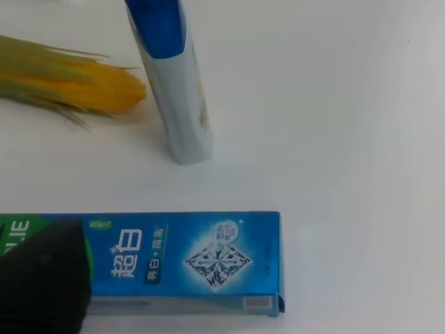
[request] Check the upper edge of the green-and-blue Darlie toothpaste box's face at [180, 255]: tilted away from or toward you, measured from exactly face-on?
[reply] away from me
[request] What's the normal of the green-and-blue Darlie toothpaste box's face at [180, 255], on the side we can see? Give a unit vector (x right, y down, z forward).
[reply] [-0.07, -0.52, -0.85]
